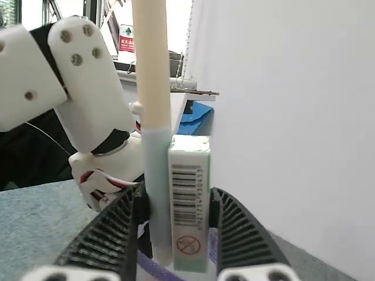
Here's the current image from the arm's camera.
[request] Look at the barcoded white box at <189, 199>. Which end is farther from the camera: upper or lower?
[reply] The lower end
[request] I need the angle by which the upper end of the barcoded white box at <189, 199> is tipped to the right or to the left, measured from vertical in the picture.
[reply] To the left by 1 deg
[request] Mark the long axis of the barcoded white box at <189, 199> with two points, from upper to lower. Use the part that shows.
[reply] <188, 134> and <190, 272>
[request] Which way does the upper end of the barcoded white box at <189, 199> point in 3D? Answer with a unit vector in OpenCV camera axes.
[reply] x=-0.01, y=-0.93, z=-0.37
